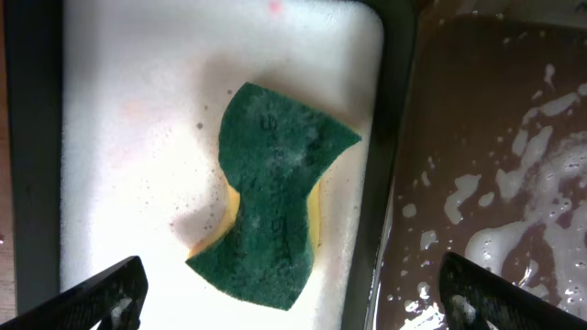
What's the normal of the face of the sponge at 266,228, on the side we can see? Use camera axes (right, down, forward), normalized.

x=0.09, y=0.12, z=-0.99

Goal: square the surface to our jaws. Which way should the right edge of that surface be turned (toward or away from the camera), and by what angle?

Turn it toward the camera by 5°

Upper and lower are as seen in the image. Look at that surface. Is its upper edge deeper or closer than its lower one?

Closer

